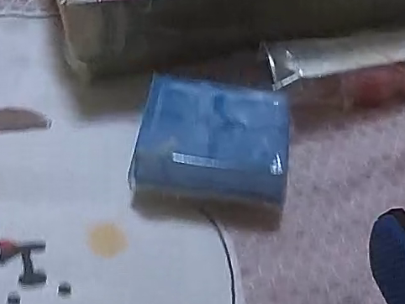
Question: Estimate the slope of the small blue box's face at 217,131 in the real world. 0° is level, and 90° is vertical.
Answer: 1°

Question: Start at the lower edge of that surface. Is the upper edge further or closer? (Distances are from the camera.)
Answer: Further

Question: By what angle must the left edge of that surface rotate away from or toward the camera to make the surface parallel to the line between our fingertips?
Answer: 0°

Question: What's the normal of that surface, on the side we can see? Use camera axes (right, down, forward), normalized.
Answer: x=0.09, y=-0.45, z=-0.89

